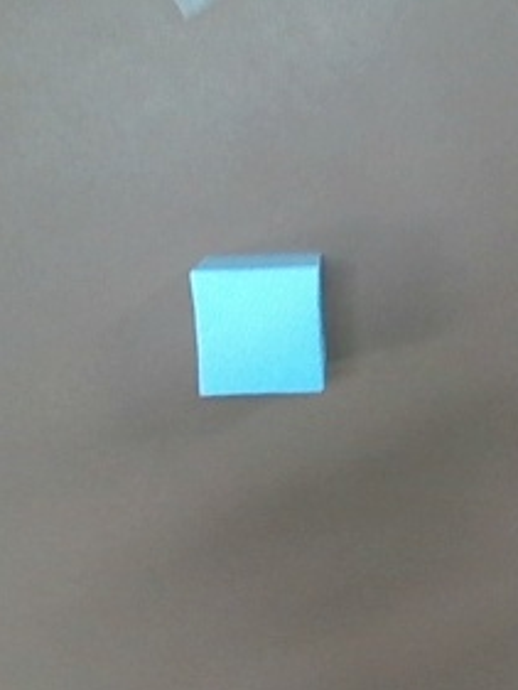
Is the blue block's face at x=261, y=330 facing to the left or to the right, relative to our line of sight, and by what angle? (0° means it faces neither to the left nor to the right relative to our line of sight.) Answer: 2 degrees left
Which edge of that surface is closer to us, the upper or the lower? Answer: upper
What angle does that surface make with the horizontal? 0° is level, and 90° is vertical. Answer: 1 degree
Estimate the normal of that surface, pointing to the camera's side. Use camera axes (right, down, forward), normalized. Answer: [-0.04, 0.19, -0.98]
